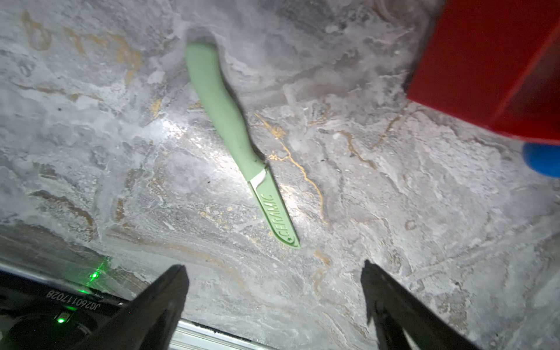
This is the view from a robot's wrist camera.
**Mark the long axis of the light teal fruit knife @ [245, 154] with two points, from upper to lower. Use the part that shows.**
[186, 43] and [295, 249]

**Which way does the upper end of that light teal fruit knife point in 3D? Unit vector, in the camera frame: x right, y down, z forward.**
x=-0.38, y=-0.77, z=-0.51

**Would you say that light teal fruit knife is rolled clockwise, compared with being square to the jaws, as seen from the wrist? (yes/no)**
No.

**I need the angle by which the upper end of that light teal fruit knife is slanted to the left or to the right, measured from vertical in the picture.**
To the left by 28°.

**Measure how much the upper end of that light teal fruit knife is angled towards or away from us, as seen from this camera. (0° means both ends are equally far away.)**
Towards us by 28°.

